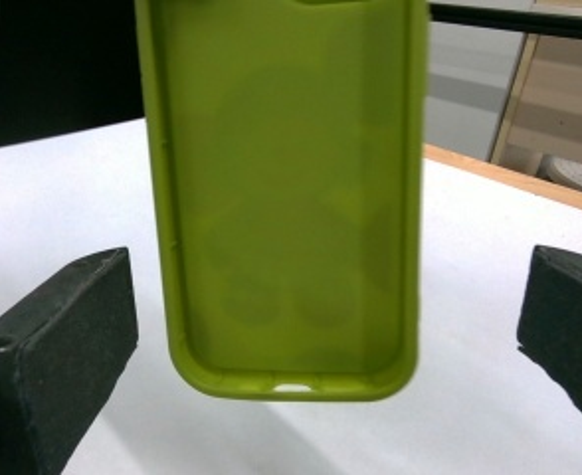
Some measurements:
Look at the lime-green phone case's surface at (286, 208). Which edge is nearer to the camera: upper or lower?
Upper
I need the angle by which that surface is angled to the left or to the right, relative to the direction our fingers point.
Left by 7 degrees
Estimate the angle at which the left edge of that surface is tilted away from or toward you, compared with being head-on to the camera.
Away by 7 degrees
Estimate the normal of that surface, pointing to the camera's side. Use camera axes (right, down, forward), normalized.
(-0.12, 0.23, -0.97)
